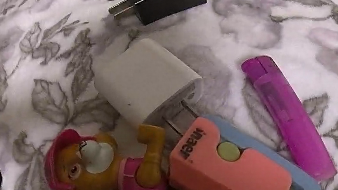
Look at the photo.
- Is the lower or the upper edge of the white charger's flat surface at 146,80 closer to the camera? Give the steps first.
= Normal (right, down, forward): [-0.15, -0.49, -0.86]
Result: the lower edge
